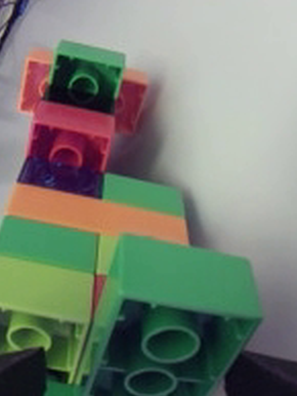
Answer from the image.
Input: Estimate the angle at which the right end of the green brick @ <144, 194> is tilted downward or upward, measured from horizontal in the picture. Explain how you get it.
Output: Ends: right <186, 205>; left <103, 185>
Result: down by 14°
